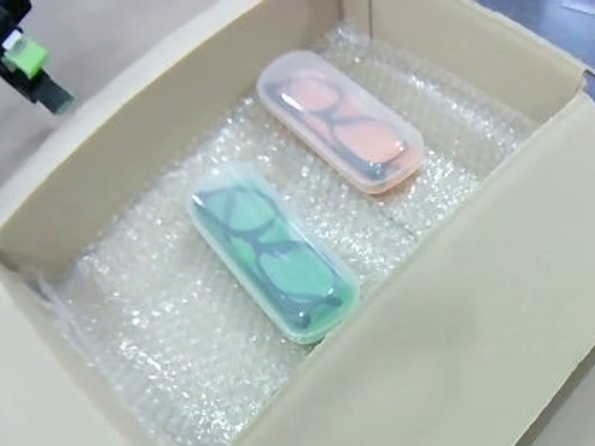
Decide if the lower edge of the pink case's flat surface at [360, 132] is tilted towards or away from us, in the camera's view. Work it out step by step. Normal (right, down, forward): (-0.17, -0.56, -0.81)
Result: Towards
